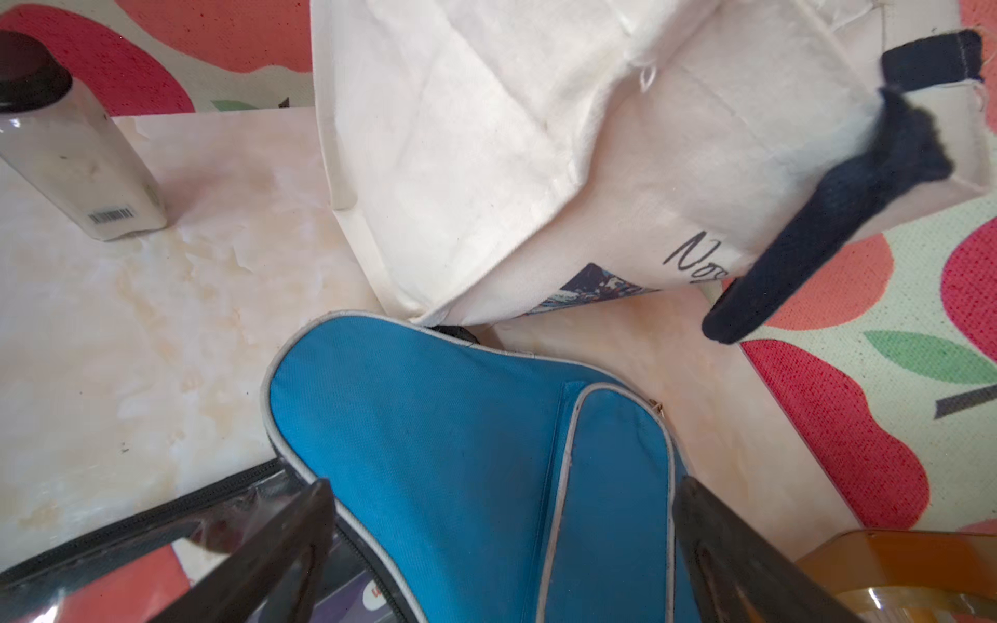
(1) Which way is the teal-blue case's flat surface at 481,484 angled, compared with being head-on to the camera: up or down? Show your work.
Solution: Normal (right, down, forward): x=0.34, y=-0.52, z=-0.78
Result: up
